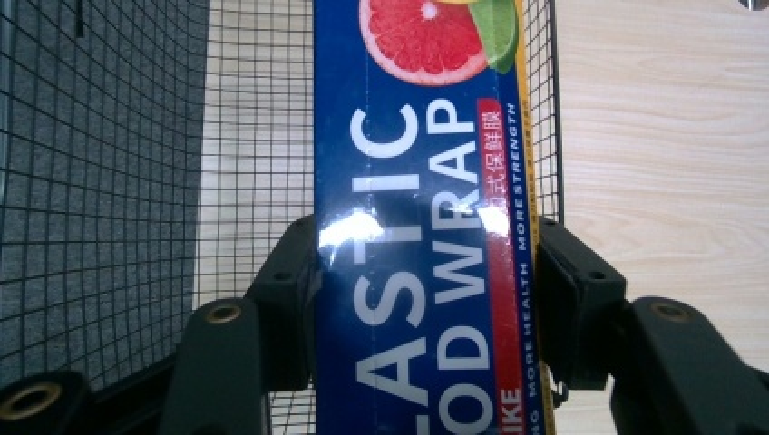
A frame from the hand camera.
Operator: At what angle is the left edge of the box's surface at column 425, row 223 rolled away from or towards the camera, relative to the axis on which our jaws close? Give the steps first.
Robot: Normal (right, down, forward): [-0.03, -0.12, -0.99]
Line between the fingertips: [1.00, 0.00, 0.00]
Result: away by 2 degrees
